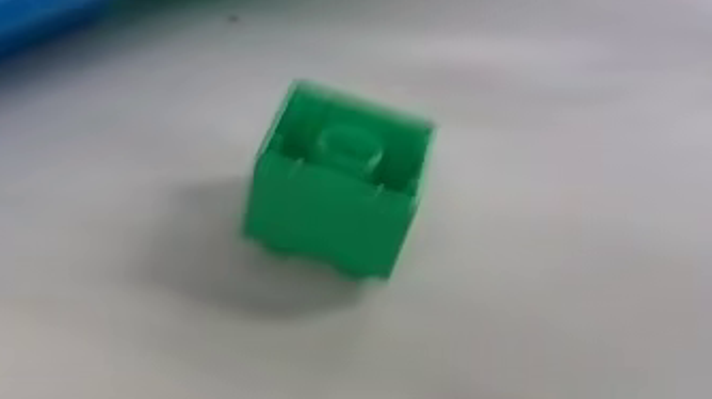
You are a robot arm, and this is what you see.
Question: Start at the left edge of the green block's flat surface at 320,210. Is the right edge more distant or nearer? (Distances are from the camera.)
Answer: Nearer

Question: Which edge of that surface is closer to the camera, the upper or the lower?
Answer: Upper

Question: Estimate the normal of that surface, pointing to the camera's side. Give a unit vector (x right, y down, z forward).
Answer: [-0.20, 0.35, -0.92]

